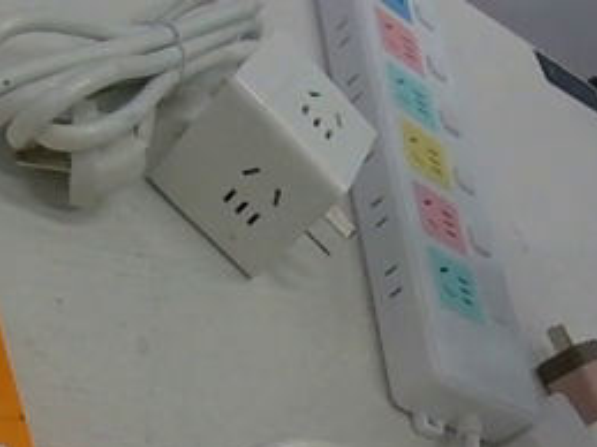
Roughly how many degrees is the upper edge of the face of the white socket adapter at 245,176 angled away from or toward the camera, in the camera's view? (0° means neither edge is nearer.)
toward by 30°
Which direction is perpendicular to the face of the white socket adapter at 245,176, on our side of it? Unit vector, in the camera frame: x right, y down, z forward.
(-0.25, 0.51, -0.82)
